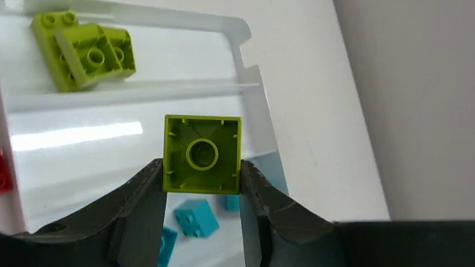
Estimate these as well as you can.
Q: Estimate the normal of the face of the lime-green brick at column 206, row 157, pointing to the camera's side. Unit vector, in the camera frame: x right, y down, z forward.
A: (-0.04, -0.09, -1.00)
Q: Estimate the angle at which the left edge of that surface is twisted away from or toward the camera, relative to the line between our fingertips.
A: away by 5°
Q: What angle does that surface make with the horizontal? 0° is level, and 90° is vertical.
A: 45°
